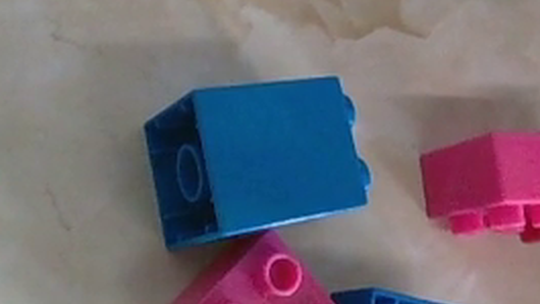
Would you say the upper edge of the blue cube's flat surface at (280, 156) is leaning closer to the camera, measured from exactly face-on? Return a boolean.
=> false
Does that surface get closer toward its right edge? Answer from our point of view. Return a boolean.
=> false
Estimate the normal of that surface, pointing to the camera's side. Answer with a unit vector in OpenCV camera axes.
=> [0.46, -0.21, -0.86]
